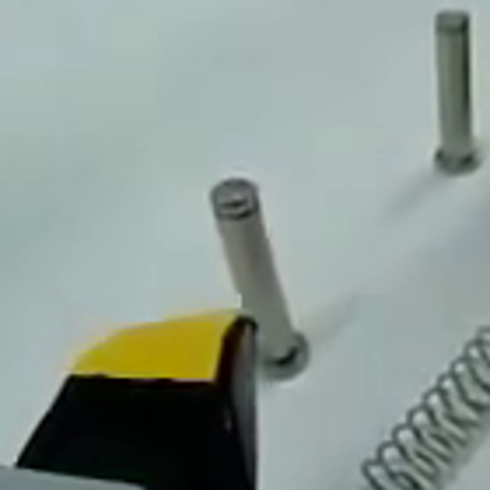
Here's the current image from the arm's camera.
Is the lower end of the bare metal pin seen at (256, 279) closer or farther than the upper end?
farther

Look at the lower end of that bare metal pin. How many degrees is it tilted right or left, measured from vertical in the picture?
18 deg right

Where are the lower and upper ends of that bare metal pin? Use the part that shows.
(292, 376) and (226, 180)

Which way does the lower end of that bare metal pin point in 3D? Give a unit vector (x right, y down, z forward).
[0.20, 0.70, 0.68]

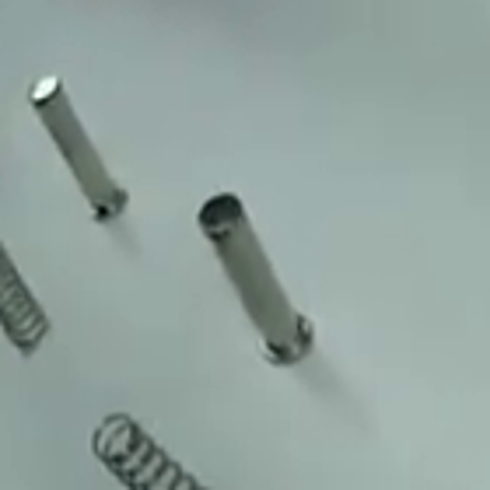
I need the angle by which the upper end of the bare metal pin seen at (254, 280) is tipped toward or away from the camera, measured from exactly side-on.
49 deg toward the camera

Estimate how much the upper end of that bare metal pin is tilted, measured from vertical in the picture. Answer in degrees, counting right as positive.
-28

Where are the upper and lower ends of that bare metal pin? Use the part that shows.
(212, 198) and (299, 360)

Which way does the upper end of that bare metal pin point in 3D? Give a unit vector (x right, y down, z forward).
[-0.33, -0.62, -0.71]

